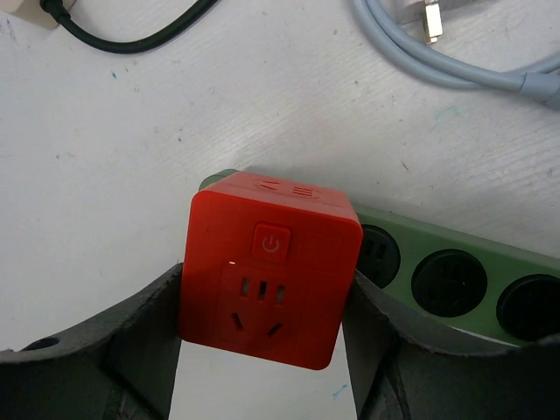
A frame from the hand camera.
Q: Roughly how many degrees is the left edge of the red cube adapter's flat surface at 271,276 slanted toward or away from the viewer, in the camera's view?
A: away by 7°
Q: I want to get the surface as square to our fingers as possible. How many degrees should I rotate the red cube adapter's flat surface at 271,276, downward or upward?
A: turn it down by 38°
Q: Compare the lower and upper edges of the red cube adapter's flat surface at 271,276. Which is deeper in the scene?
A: lower
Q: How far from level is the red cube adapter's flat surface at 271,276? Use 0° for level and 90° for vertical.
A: 8°
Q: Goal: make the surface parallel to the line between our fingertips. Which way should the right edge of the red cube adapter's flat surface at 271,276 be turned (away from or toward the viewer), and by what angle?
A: turn it away from the viewer by 5°
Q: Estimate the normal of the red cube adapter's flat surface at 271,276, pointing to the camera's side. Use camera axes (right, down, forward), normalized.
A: x=-0.08, y=0.17, z=-0.98
